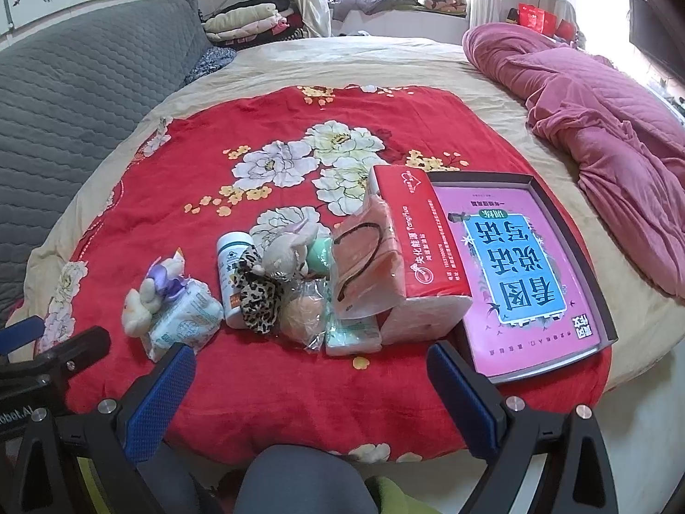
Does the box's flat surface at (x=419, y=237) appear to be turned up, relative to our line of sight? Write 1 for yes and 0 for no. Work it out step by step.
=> Normal (right, down, forward): (0.06, -0.61, -0.79)
Result: 1
